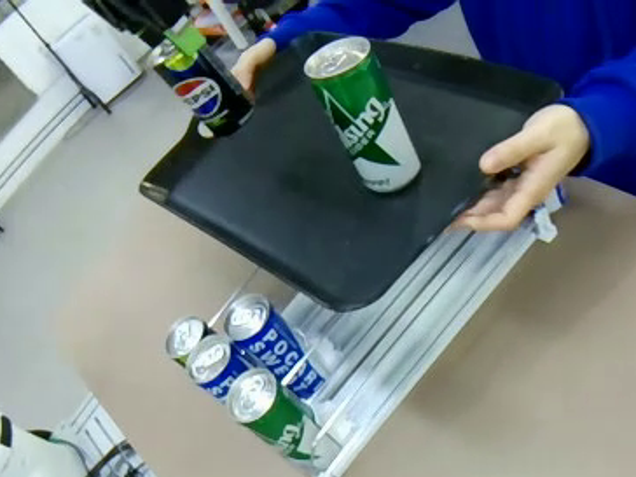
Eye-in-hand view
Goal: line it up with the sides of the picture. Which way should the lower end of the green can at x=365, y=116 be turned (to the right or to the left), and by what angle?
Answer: turn it 21° left
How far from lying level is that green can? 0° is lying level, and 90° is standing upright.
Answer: 84°
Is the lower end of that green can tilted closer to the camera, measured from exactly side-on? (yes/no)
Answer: no
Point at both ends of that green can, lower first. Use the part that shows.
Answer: x=394, y=191 and x=336, y=40
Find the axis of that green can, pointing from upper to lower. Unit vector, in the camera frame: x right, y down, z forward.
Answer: [0.37, 0.69, 0.62]
